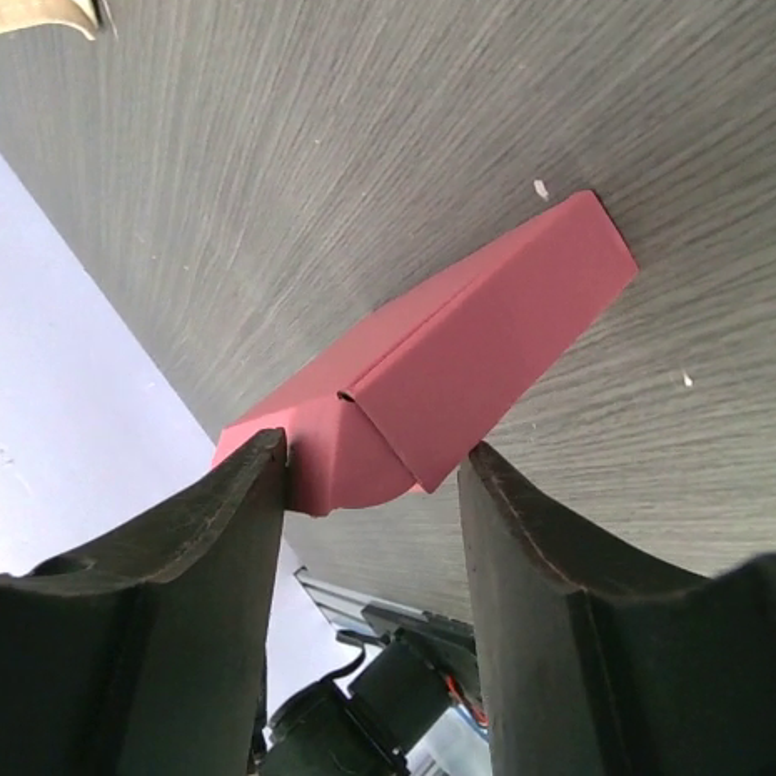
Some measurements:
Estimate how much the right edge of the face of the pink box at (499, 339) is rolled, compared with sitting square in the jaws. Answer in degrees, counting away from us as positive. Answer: 25
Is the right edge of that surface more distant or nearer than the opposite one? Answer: More distant.
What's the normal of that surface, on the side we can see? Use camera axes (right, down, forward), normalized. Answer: x=0.43, y=-0.06, z=-0.90
